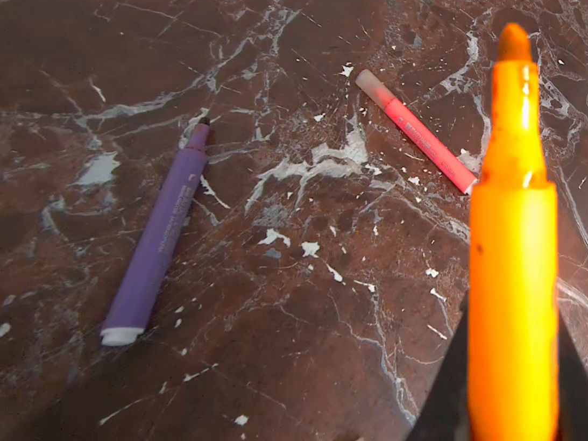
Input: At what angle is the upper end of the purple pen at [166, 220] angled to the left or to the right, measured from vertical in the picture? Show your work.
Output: Ends: upper [206, 118]; lower [117, 346]
Result: 21 degrees to the right.
